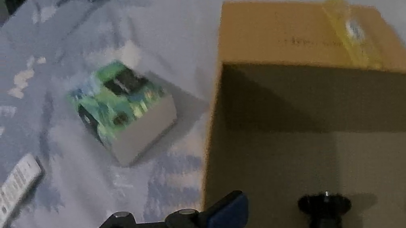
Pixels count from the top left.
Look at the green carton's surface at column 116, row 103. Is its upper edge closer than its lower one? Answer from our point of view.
No.
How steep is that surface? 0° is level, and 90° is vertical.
2°.
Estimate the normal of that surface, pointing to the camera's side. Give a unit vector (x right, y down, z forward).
(-0.11, -0.69, -0.72)
